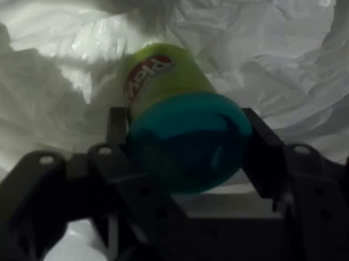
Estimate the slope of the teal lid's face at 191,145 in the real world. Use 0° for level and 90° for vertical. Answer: 14 degrees
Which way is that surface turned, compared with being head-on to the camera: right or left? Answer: right
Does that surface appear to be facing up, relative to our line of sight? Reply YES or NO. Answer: NO
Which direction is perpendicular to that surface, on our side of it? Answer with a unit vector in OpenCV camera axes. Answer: x=0.20, y=0.48, z=-0.85
